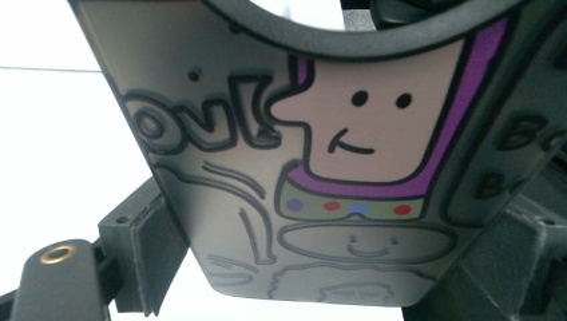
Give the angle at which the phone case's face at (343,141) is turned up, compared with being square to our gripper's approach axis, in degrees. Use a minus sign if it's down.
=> -25
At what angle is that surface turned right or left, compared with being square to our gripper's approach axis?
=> Left by 6°
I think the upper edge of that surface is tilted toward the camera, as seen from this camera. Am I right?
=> Yes
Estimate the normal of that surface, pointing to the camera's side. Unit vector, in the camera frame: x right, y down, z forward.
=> [-0.09, 0.67, -0.74]
